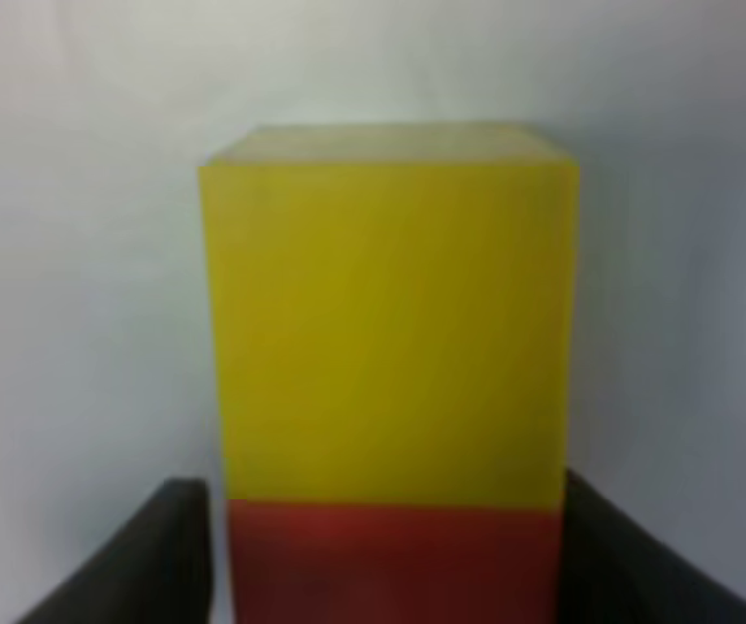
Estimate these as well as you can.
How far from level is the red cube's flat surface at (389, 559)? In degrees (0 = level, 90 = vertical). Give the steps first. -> Normal (right, down, forward): x=-0.01, y=0.44, z=-0.90
Up: x=0.02, y=0.30, z=-0.95
Result: 9 degrees.
